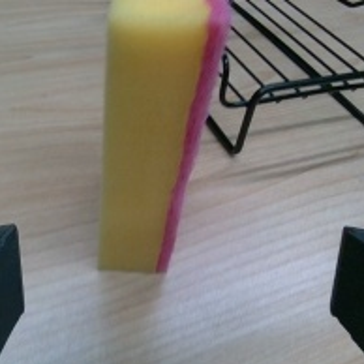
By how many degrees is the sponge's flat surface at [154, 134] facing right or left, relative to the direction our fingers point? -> 4 degrees left
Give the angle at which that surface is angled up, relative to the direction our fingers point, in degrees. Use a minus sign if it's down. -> -33
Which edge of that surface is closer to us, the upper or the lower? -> upper
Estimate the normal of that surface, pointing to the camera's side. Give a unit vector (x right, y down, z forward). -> (0.02, 0.70, -0.71)
